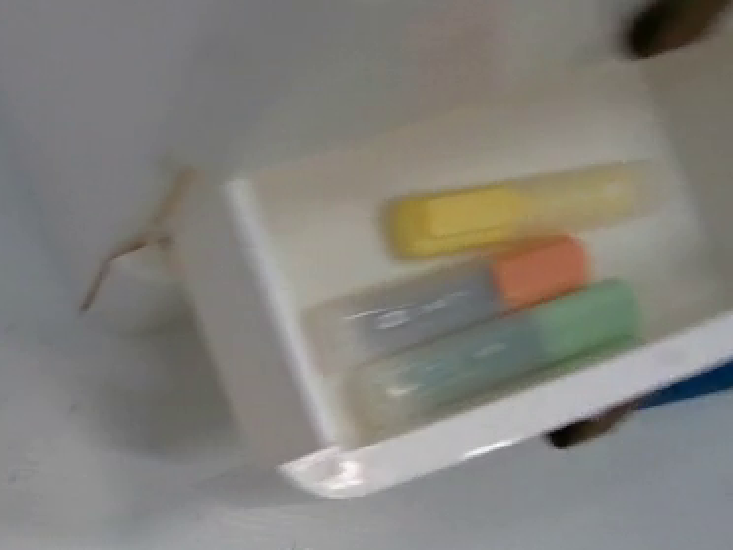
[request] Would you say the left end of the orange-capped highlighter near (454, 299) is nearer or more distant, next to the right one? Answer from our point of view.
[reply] Nearer.
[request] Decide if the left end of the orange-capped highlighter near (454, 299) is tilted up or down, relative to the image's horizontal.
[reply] Down.
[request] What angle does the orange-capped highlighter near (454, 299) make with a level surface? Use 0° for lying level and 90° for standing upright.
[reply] 2°.
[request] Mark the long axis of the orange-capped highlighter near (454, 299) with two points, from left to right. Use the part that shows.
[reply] (337, 336) and (588, 256)
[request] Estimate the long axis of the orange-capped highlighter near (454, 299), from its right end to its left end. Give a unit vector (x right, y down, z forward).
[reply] (-0.83, 0.23, -0.51)
